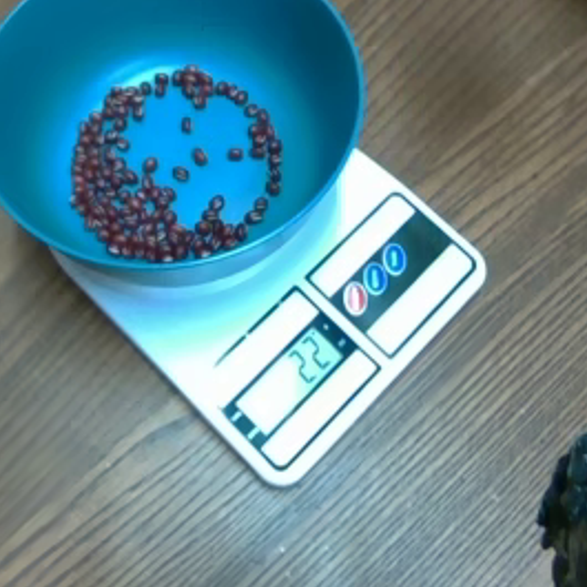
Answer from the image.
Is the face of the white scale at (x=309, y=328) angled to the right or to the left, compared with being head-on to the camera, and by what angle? 8 degrees right.
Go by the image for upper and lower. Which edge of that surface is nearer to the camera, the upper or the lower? Lower.
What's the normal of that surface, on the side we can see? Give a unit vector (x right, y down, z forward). [0.11, -0.28, -0.95]
